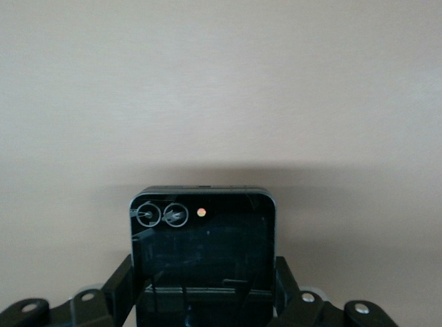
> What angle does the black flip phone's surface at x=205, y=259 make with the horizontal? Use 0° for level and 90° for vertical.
1 deg
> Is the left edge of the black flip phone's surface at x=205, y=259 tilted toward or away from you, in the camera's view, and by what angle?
3 deg away
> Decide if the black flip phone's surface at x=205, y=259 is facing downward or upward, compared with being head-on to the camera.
Down
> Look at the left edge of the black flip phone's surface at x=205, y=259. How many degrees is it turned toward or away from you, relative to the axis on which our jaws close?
1 deg toward
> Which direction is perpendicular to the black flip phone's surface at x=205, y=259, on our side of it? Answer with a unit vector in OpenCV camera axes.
x=0.00, y=0.08, z=-1.00
